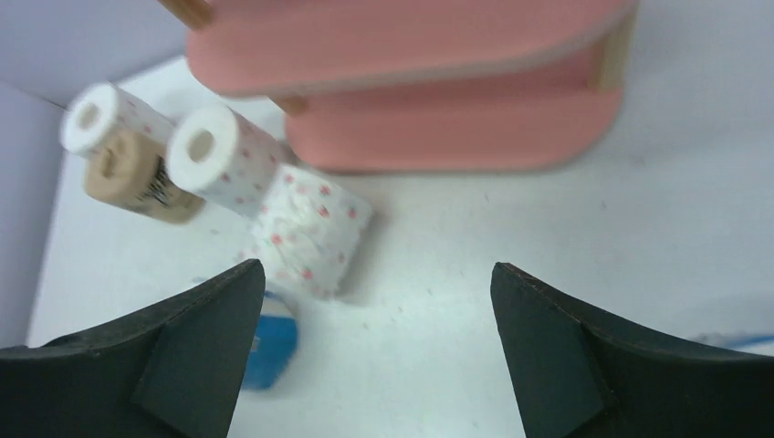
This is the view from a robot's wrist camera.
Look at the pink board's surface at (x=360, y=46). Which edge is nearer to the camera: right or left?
Right.

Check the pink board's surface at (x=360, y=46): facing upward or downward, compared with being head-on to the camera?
Up.

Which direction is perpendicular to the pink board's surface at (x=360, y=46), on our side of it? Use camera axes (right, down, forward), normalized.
x=-0.38, y=-0.28, z=-0.88

